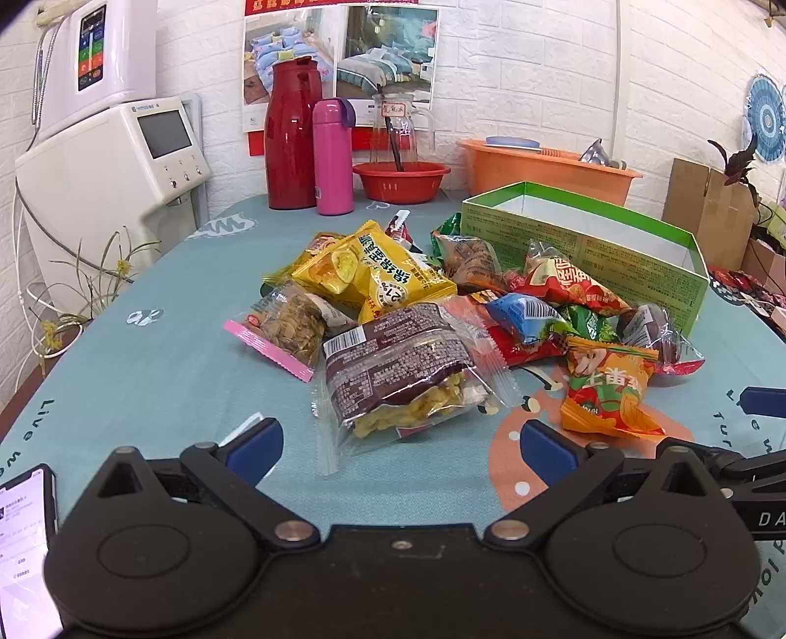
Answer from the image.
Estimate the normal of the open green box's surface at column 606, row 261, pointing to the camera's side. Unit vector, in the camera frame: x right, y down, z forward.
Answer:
(-0.62, 0.44, -0.65)
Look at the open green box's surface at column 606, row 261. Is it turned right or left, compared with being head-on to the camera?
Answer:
left
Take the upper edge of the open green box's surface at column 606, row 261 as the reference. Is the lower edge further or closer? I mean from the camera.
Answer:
further
